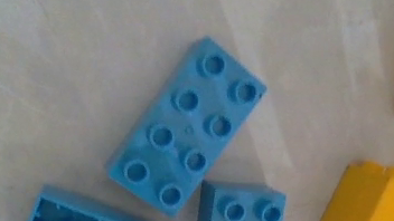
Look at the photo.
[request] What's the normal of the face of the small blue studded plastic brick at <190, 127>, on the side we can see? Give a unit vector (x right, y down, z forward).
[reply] [0.27, 0.04, -0.96]
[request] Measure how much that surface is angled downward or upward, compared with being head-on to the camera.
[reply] 4° downward
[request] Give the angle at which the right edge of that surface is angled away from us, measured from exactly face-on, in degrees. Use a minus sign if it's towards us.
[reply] 15
